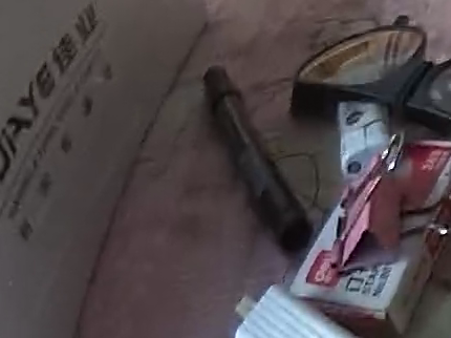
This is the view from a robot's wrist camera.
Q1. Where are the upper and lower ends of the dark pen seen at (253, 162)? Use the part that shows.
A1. (210, 66) and (302, 255)

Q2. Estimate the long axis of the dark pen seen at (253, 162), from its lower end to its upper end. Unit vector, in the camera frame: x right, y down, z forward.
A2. x=-0.26, y=-0.51, z=0.82

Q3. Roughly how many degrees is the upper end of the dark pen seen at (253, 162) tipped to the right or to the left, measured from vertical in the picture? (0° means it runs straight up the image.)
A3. 26 degrees to the left

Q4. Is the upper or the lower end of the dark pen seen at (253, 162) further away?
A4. The upper end

